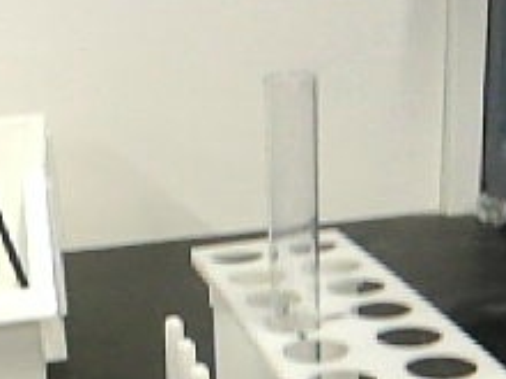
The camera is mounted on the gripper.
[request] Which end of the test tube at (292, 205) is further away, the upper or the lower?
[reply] The lower end
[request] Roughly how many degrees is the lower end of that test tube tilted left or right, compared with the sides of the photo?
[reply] 1 deg right
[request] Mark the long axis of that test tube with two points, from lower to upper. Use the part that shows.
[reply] (294, 334) and (290, 71)
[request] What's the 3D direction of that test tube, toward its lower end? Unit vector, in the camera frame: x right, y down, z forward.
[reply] x=0.05, y=0.90, z=0.44
